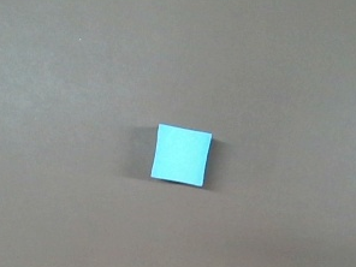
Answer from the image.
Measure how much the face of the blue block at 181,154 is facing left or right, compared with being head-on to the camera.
0 deg

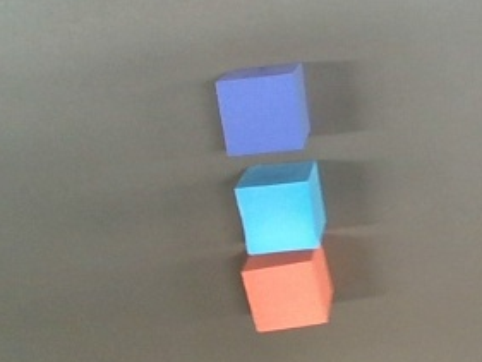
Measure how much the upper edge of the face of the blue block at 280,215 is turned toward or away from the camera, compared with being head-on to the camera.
toward by 26 deg

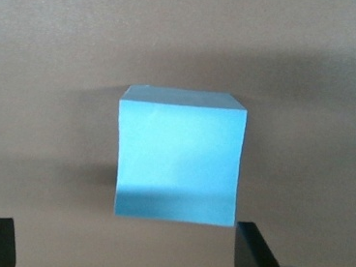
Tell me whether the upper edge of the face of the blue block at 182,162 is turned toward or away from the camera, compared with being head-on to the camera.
toward

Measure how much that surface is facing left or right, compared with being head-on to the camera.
right by 2 deg

